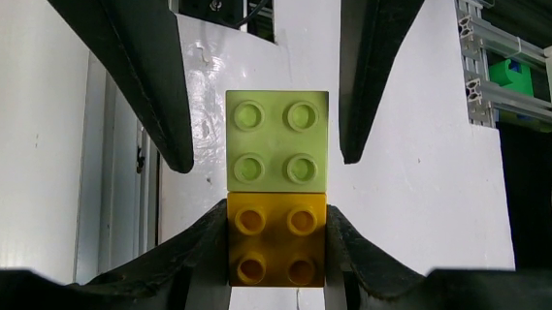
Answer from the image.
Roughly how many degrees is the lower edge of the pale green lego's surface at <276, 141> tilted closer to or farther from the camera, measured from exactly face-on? Farther by 3°.
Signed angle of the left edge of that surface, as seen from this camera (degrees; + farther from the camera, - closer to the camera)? 2
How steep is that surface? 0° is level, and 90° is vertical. 36°.
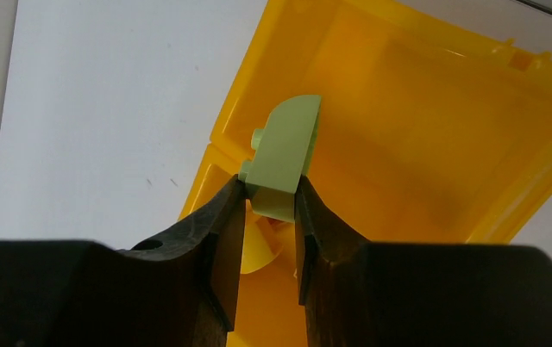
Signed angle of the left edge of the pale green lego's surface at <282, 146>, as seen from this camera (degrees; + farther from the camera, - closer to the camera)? 6
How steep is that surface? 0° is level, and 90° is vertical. 43°.
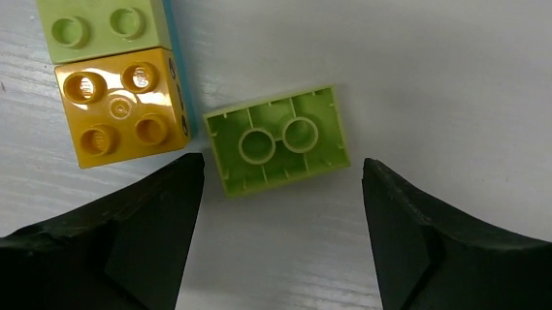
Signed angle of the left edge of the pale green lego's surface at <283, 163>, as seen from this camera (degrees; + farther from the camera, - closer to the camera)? -5
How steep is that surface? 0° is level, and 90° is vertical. 1°.
